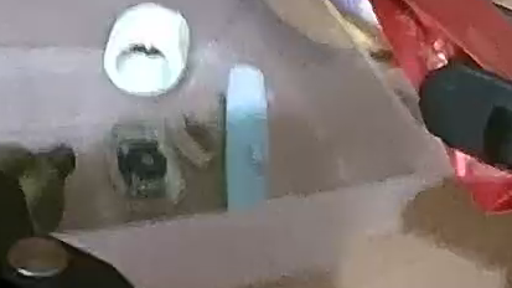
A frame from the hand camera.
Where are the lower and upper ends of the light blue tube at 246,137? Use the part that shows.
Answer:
243,210 and 246,64
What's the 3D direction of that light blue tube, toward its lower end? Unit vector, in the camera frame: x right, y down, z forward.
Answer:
[0.01, 0.92, -0.40]
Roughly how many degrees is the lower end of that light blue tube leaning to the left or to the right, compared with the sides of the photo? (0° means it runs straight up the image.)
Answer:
Left by 1 degree
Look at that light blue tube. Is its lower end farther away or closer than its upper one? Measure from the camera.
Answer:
Closer
